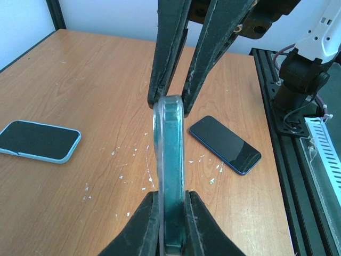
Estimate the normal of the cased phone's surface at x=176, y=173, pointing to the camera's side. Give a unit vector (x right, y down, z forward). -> x=0.03, y=-0.13, z=-0.99
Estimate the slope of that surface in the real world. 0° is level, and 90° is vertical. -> 35°.
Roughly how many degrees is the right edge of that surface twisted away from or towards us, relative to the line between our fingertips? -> Away by 2°.
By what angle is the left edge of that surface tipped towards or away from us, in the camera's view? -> Towards by 3°.
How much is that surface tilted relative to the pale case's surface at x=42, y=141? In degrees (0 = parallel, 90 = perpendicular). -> 34°.
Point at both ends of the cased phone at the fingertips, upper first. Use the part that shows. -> x=169, y=95 and x=172, y=255
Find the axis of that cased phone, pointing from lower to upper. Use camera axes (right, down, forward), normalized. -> x=-0.02, y=-0.99, z=0.14
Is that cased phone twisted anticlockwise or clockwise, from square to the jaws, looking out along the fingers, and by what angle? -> Anticlockwise by 1°.
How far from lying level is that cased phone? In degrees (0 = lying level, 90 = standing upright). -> 34°.
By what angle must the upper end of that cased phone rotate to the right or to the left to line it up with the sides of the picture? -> Turn it right by 1°.
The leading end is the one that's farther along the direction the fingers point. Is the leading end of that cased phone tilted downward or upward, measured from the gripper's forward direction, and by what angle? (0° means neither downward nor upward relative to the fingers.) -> Up by 57°.
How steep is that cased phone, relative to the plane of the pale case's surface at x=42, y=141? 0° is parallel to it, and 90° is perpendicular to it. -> 33°.
